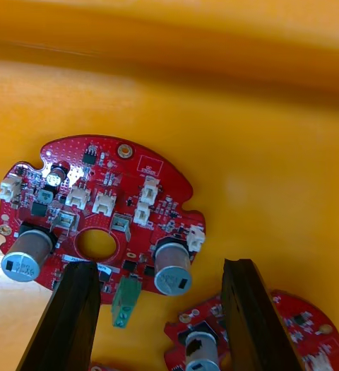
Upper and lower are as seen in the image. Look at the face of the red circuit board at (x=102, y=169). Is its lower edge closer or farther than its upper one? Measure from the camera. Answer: farther
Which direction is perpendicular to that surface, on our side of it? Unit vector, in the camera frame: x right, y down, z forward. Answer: (0.06, 0.46, -0.89)
